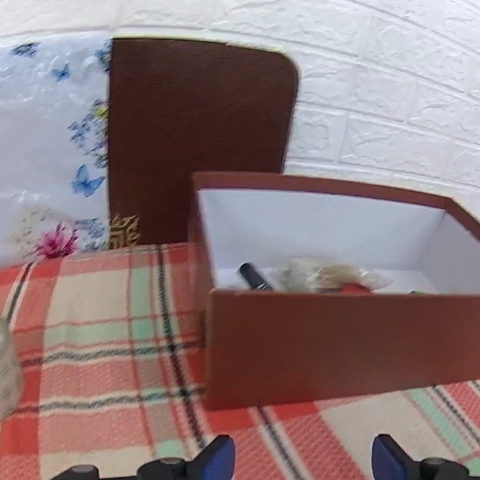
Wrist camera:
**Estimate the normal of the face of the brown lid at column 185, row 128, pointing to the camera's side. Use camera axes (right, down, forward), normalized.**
x=0.28, y=0.39, z=-0.88

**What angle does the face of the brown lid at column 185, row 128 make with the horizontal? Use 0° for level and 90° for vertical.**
85°

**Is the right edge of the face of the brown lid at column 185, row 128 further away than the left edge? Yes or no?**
yes

